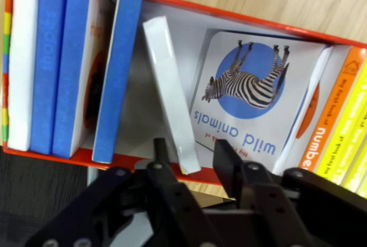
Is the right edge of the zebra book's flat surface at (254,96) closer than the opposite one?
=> yes
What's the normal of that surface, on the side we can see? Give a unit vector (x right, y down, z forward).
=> [-0.69, 0.04, -0.72]
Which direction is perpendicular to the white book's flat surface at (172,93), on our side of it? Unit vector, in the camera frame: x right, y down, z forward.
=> [0.19, 0.36, -0.91]
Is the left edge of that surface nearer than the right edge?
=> yes
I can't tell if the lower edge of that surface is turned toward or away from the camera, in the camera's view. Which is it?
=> away
